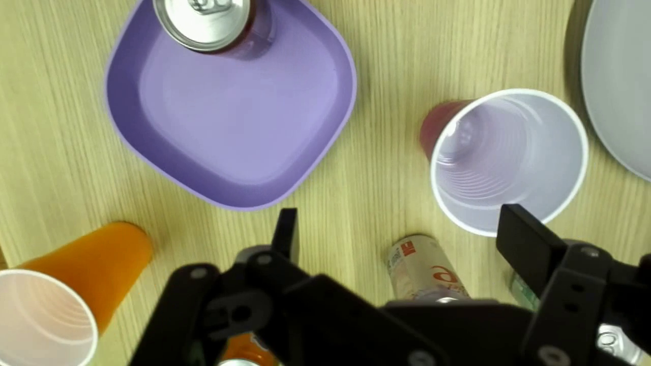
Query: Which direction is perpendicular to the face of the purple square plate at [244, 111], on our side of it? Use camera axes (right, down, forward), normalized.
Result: [-0.02, 0.28, -0.96]
